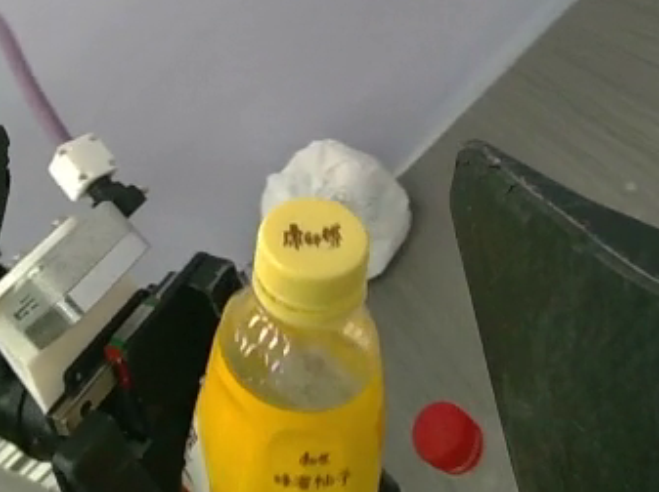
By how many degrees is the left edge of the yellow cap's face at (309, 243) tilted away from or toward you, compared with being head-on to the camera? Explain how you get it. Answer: Normal (right, down, forward): [0.10, -0.53, -0.84]
Result: 5° toward me
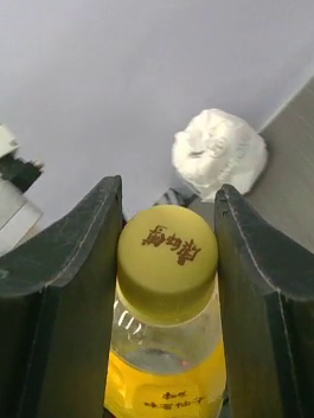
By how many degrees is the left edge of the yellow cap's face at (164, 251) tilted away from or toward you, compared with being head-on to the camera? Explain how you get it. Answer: Normal (right, down, forward): [0.03, -0.49, -0.87]
Result: 3° toward me
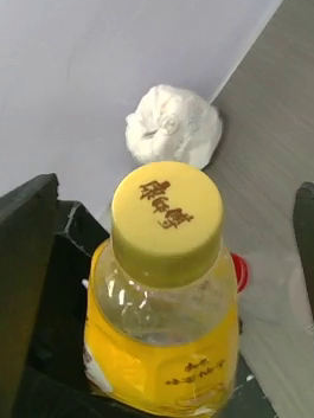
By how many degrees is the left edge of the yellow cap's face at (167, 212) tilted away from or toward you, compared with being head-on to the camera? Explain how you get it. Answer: Normal (right, down, forward): [0.02, -0.37, -0.93]
Result: 3° toward me
